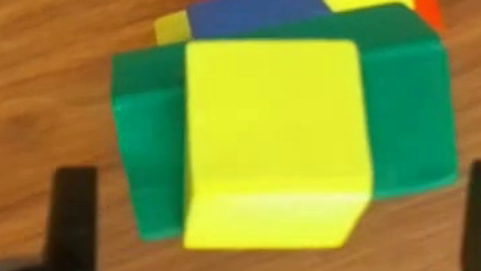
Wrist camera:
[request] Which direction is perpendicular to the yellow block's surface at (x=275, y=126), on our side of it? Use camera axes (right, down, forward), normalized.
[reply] x=0.06, y=-0.44, z=-0.89
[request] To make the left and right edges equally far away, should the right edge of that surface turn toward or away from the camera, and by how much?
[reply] Turn it toward the camera by 6 degrees
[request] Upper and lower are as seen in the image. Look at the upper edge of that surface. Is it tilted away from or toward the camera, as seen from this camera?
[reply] Away from the camera
